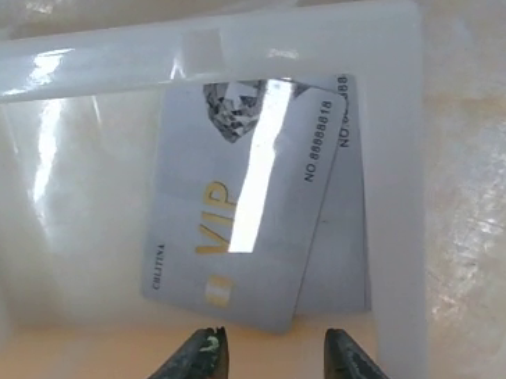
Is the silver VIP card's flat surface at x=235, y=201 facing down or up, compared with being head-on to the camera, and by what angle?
down by 22°
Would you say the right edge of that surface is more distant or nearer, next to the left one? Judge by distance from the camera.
nearer
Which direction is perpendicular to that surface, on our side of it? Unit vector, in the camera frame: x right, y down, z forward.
x=-0.28, y=0.33, z=-0.90
